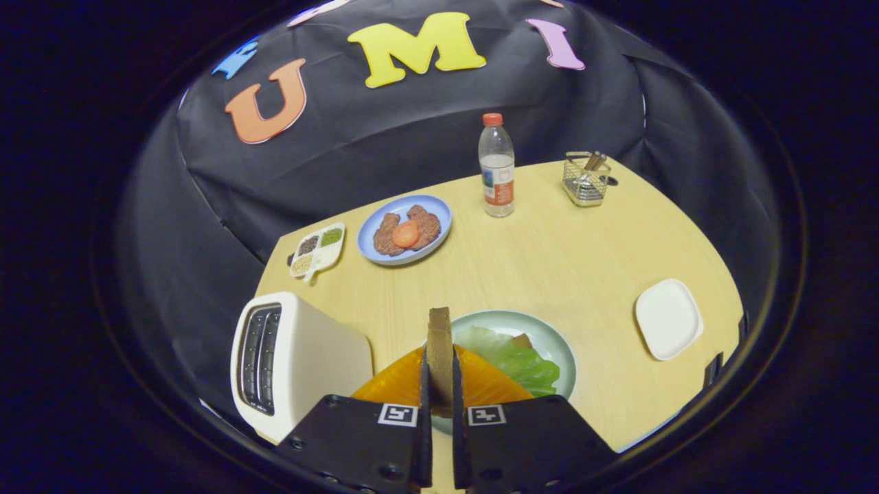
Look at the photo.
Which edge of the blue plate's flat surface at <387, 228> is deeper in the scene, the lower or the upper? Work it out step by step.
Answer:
Normal (right, down, forward): [-0.24, -0.63, -0.74]
Result: The upper edge.
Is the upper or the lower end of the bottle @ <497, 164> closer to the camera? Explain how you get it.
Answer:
Ends: lower <500, 217>; upper <490, 113>
Axis, upper to lower (right, down, forward): [0.19, 0.74, 0.64]
Result: The upper end.
